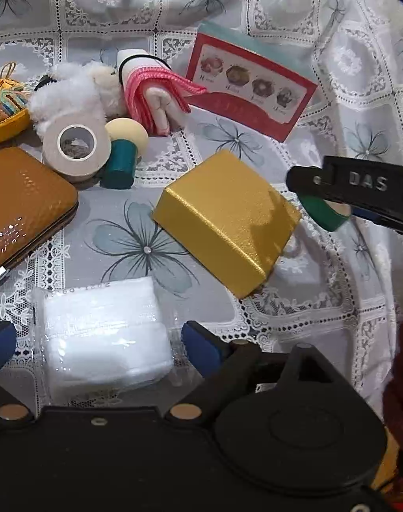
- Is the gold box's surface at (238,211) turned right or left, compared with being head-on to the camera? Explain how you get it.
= Normal (right, down, forward): x=0.39, y=-0.48, z=-0.78
Result: right
